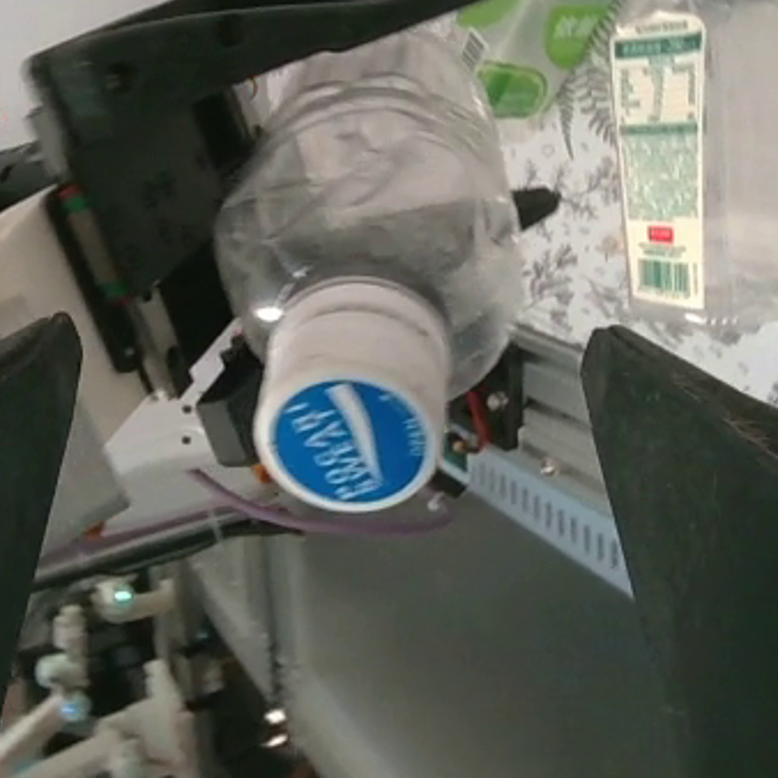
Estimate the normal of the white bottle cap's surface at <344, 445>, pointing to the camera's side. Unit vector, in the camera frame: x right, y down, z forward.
x=-0.07, y=0.60, z=-0.80
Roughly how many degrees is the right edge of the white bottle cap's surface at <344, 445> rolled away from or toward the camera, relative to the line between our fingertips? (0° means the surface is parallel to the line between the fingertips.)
Toward the camera by 6°.
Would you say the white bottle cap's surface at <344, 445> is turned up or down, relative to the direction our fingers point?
Up.
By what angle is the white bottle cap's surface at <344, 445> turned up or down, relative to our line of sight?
Down by 40°.
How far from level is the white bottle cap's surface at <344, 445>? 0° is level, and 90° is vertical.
55°.
